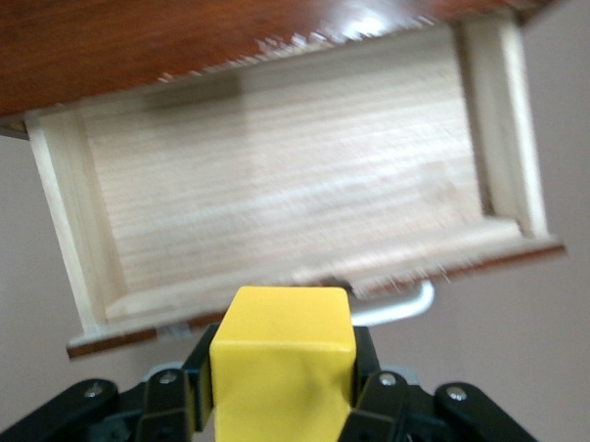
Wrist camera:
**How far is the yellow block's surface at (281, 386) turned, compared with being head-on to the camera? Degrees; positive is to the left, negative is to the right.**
6

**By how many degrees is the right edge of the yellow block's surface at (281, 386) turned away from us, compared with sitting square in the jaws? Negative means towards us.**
-1

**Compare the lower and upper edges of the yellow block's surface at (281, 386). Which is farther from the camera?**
Lower

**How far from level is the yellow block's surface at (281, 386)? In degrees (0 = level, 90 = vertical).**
5°

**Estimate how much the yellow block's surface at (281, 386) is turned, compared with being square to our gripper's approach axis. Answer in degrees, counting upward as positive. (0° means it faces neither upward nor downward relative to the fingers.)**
-3

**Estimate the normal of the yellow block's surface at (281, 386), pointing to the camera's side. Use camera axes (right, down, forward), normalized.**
(-0.06, 0.19, -0.98)

